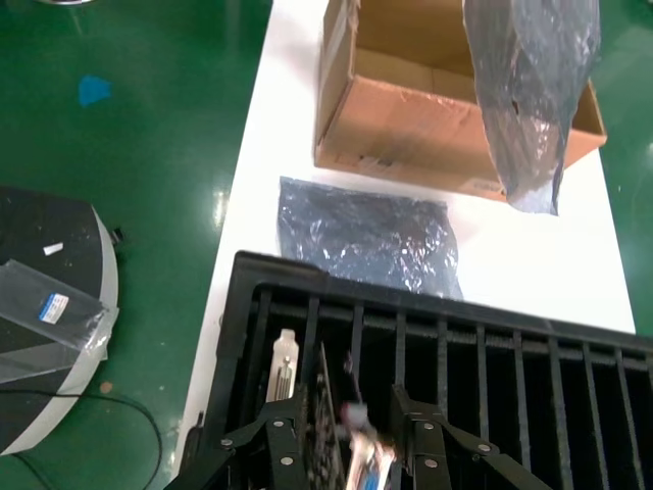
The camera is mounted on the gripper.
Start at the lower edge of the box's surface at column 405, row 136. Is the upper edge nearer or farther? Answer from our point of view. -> Nearer.
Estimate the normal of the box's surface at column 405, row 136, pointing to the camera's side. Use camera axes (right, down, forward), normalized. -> (-0.05, 0.93, -0.36)
